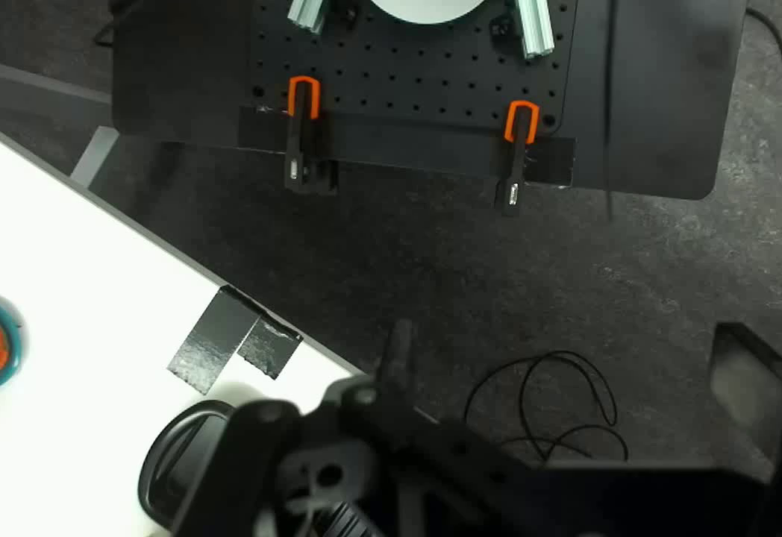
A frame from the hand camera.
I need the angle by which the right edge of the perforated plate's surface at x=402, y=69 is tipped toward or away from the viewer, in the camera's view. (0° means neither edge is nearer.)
toward the viewer by 8°
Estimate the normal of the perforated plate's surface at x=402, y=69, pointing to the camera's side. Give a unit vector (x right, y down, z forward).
[-0.16, 0.17, -0.97]
